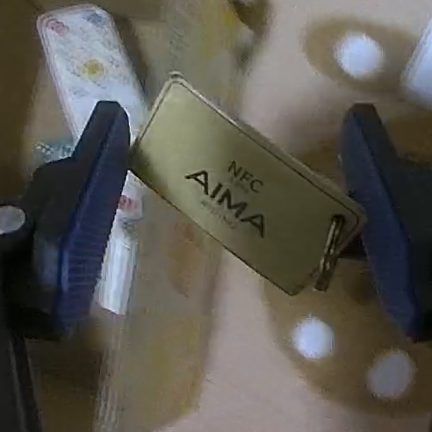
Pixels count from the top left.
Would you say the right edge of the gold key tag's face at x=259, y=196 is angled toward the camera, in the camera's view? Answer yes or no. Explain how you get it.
Normal (right, down, forward): [-0.29, 0.22, -0.93]
Result: yes

